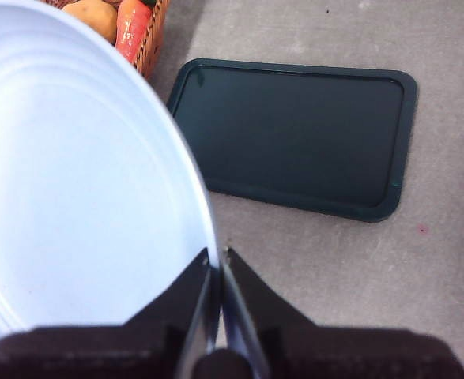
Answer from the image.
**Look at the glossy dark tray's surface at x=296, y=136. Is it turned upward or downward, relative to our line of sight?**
Up.

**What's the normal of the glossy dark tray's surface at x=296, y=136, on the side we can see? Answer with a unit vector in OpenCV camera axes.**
(-0.23, -0.33, -0.91)

